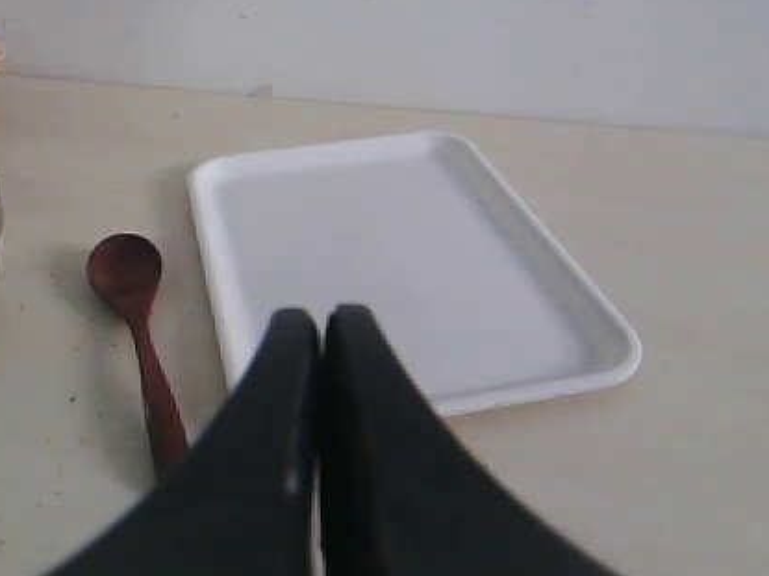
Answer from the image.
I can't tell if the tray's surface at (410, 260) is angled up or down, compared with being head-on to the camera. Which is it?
up
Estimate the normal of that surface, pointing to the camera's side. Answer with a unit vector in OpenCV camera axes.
(0.03, -0.81, -0.58)
